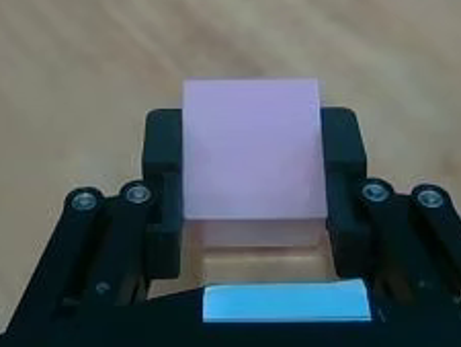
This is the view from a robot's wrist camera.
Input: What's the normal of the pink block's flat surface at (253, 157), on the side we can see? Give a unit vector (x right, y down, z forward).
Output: [-0.04, -0.27, -0.96]
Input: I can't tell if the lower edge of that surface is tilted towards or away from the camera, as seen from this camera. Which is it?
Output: towards the camera
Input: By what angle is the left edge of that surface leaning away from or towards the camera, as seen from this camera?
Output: away from the camera by 1°
